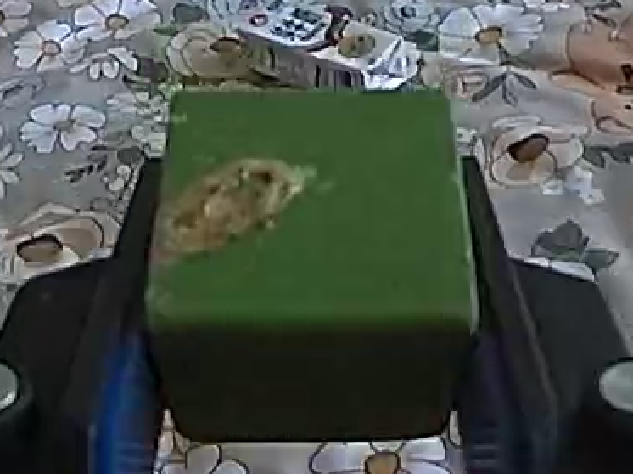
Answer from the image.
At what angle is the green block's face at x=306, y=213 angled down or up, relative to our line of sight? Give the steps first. Normal (right, down, forward): x=-0.01, y=-0.51, z=-0.86
Result: 32° up
